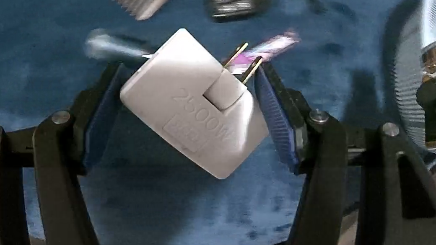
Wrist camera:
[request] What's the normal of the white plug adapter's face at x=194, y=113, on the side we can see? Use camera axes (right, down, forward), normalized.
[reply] (0.25, 0.26, -0.93)
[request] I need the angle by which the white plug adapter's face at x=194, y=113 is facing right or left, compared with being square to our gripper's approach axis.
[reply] 9° right
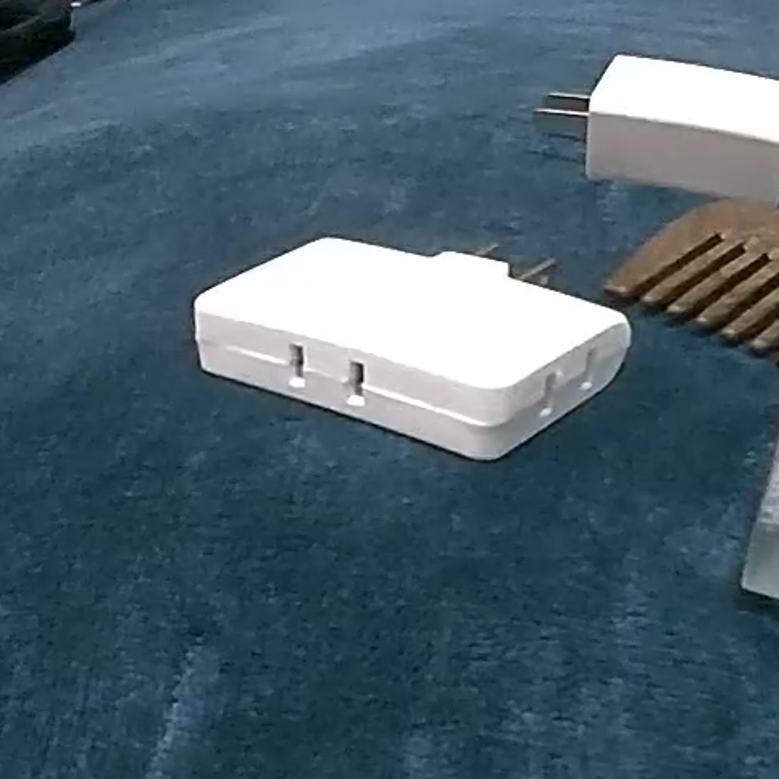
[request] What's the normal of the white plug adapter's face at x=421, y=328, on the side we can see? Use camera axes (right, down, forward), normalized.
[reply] (-0.09, -0.83, -0.55)
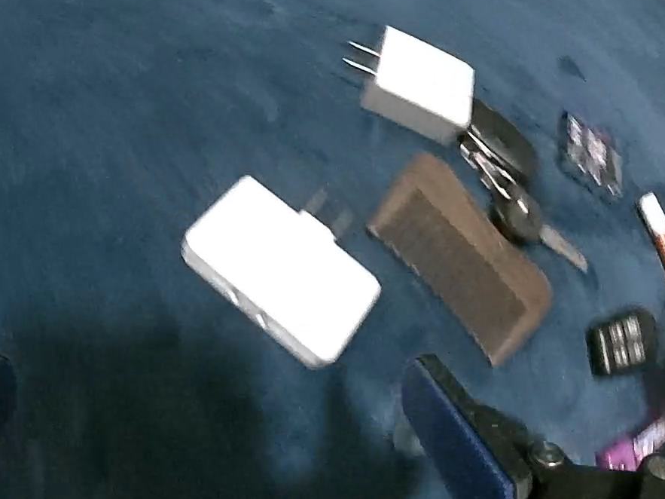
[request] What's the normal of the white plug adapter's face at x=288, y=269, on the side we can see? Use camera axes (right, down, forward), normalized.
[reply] (0.33, -0.36, -0.87)
